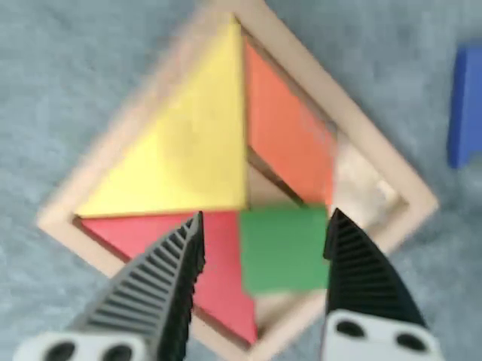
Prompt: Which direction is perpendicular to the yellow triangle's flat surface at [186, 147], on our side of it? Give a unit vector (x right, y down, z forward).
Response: x=0.05, y=0.30, z=-0.95

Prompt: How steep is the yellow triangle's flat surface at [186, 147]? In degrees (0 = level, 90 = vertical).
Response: 1 degree

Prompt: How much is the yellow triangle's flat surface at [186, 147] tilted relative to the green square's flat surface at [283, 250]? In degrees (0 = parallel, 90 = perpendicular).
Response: 2 degrees

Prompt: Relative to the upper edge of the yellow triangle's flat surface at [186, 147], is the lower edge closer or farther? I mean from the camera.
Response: Farther

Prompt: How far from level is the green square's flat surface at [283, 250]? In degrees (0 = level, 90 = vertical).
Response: 2 degrees

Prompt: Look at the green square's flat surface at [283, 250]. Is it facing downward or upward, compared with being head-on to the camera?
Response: Downward

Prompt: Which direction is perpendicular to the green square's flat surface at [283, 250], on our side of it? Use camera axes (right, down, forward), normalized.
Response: x=0.04, y=0.28, z=-0.96

